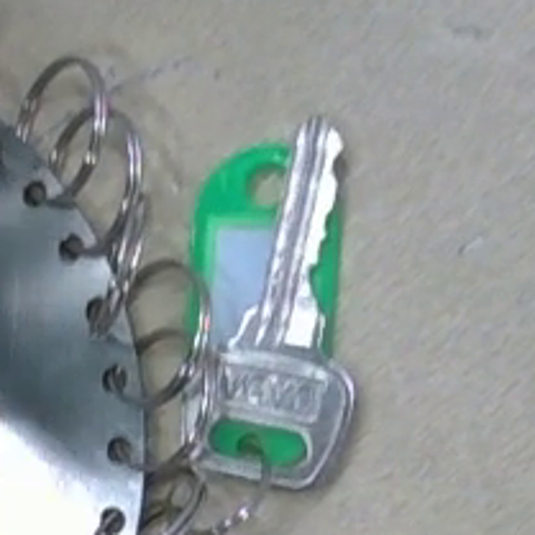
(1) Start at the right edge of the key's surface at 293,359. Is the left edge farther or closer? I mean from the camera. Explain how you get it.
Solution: Normal (right, down, forward): x=-0.24, y=-0.15, z=-0.96
Result: farther
